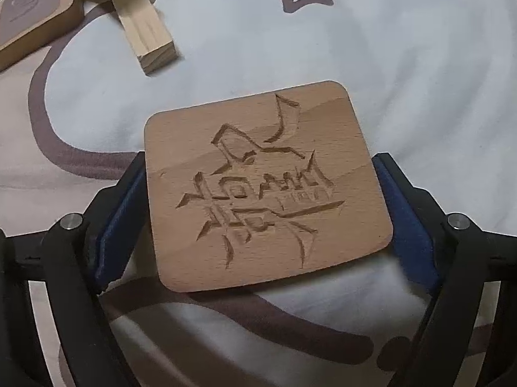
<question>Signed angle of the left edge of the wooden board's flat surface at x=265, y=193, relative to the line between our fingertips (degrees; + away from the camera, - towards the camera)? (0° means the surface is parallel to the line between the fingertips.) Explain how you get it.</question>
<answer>Normal (right, down, forward): x=-0.03, y=-0.19, z=-0.98
Line between the fingertips: x=1.00, y=0.01, z=-0.02
Result: 1</answer>
